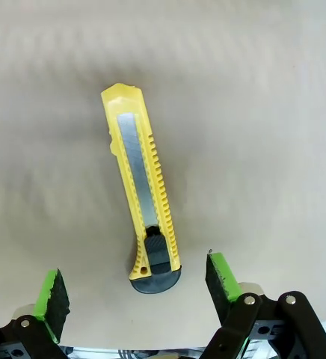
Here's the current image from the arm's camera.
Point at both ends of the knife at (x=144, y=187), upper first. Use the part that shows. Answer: (x=121, y=82) and (x=164, y=292)
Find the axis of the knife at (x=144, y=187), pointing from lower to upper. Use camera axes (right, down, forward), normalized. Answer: (-0.17, -0.93, -0.33)
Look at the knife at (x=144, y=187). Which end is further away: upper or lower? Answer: Lower
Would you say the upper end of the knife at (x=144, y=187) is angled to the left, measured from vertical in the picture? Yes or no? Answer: Yes
